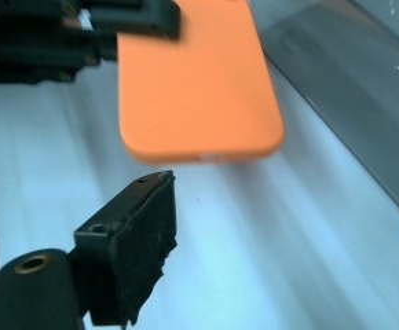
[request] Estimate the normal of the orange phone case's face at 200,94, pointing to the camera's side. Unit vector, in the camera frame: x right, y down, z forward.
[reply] [-0.07, -0.38, -0.92]
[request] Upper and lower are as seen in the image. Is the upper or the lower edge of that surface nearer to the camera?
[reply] lower
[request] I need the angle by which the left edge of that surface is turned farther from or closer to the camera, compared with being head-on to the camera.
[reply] 4 deg farther
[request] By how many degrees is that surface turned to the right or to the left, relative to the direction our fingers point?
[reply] 8 deg right
